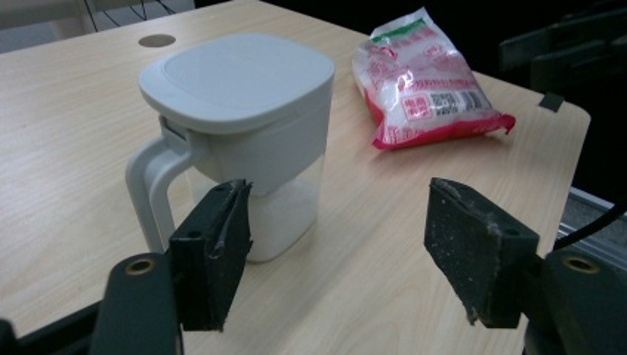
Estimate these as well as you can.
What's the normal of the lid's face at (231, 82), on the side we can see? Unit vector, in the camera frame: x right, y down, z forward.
[0.08, -0.72, -0.69]
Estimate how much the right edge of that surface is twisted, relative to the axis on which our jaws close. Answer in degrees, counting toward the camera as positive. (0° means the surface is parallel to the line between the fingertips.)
-5
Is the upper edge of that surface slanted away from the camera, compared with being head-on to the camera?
yes
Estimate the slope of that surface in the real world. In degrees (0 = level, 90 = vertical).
2 degrees
